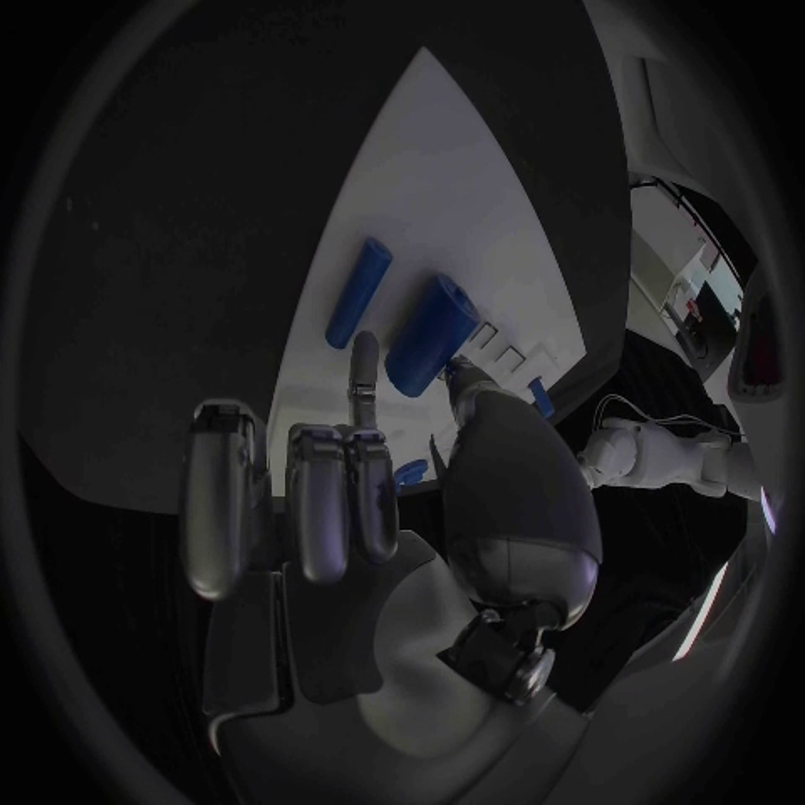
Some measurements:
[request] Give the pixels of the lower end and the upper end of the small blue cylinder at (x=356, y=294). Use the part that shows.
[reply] (x=331, y=344) and (x=383, y=245)
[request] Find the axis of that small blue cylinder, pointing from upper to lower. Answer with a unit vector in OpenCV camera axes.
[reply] x=-0.59, y=0.55, z=0.58
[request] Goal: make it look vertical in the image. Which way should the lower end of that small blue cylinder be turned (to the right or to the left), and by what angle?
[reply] turn it to the right by 28°
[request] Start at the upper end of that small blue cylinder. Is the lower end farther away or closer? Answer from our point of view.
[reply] farther away
